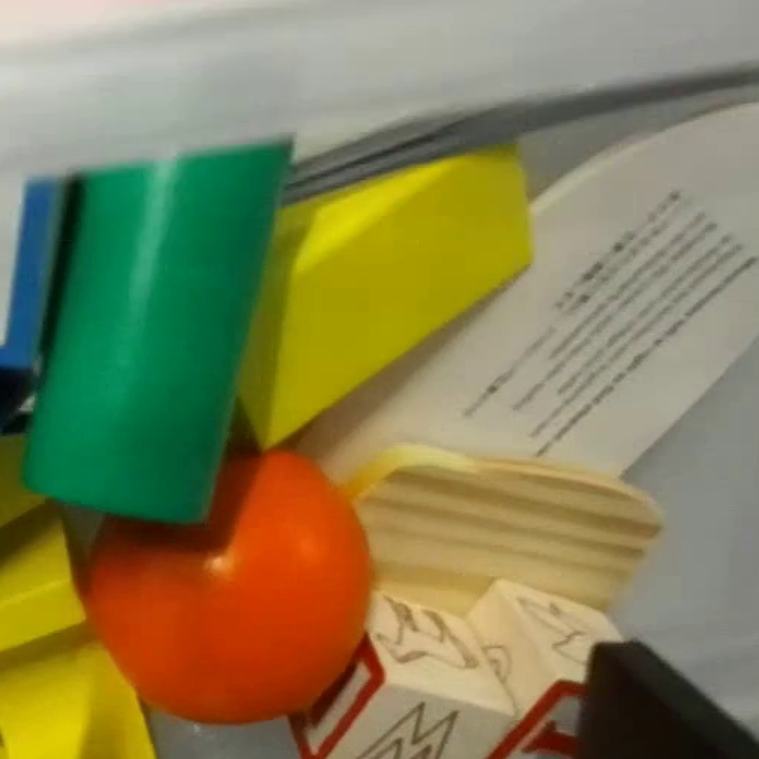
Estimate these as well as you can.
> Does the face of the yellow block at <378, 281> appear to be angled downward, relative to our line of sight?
Yes
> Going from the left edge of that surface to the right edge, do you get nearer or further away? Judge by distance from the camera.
Further away
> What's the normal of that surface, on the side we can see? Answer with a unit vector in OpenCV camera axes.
[0.60, 0.32, -0.74]
